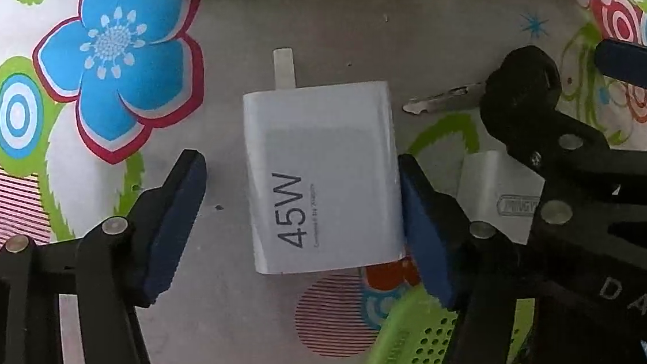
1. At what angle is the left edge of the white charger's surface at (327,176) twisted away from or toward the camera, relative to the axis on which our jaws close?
2 deg away
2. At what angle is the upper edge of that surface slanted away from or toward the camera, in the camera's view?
2 deg toward
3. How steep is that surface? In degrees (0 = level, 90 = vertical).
1 deg
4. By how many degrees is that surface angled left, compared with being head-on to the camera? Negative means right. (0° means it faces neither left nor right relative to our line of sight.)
-4
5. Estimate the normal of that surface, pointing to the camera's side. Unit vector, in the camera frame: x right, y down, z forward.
x=0.06, y=0.05, z=-1.00
